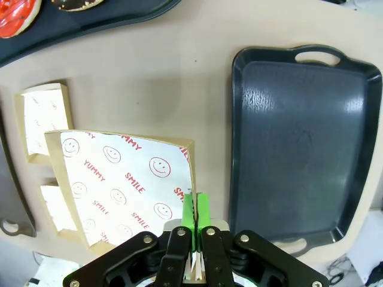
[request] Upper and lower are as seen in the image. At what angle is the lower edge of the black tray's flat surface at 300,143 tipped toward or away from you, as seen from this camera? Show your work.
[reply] Normal (right, down, forward): (-0.04, 0.33, -0.94)
Result: 21 degrees away
